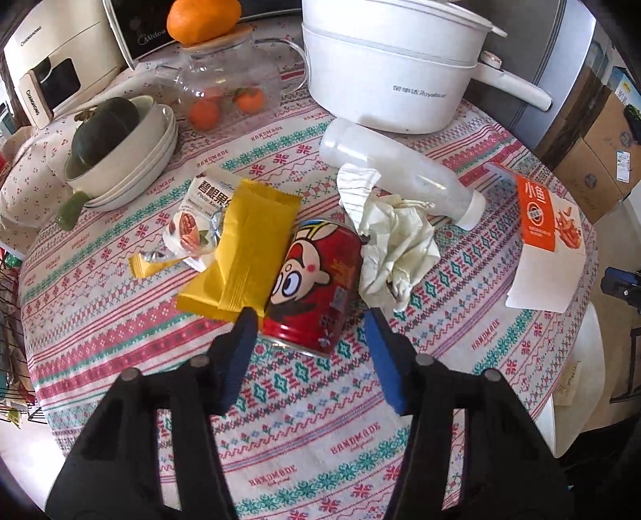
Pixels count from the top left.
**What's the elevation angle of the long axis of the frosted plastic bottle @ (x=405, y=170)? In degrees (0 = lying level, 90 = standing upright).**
3 degrees

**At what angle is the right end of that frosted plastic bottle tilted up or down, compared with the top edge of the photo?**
30 degrees down

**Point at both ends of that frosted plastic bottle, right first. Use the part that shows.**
(x=480, y=218) and (x=325, y=130)

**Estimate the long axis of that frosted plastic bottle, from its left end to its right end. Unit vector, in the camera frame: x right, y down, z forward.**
(0.85, 0.52, -0.13)

